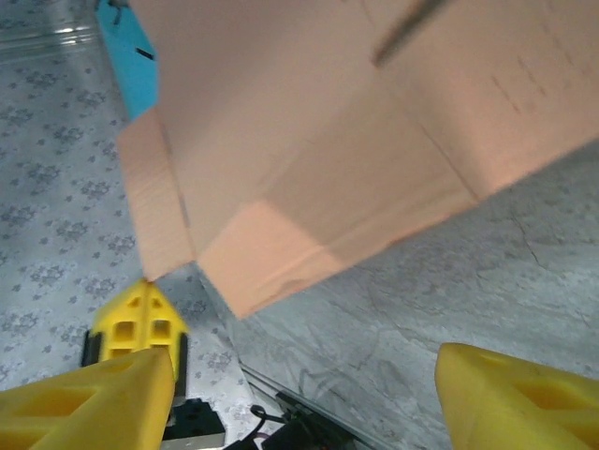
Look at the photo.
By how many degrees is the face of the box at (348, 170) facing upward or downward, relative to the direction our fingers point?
down by 2 degrees
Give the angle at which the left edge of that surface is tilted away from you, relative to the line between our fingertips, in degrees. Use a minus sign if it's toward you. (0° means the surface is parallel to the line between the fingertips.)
43
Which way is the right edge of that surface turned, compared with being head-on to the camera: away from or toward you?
toward
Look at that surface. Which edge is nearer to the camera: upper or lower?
upper
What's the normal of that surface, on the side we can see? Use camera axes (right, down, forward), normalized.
x=-0.69, y=0.35, z=-0.64
